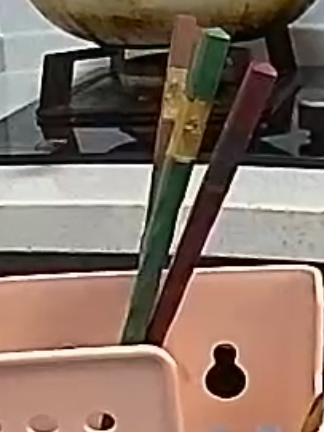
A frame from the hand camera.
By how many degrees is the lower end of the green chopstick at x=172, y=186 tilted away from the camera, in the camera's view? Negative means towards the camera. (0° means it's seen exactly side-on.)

21

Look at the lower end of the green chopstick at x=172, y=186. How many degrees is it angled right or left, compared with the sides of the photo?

left by 15°

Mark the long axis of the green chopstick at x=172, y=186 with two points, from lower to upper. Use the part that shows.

x=129, y=345 and x=217, y=28

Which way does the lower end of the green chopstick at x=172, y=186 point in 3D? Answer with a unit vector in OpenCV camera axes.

(-0.24, 0.89, 0.38)

